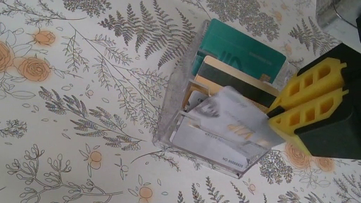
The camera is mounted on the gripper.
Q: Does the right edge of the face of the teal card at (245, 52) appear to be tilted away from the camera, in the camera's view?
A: yes
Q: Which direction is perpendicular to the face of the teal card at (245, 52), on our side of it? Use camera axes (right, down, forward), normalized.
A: [0.24, 0.11, -0.97]
